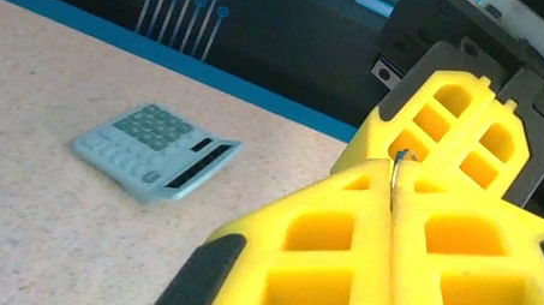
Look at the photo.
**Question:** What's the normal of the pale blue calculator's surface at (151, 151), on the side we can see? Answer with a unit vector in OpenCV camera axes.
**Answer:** x=0.22, y=-0.76, z=-0.61

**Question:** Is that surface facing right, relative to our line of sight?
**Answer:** yes

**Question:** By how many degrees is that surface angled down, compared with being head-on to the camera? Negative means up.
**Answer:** -50

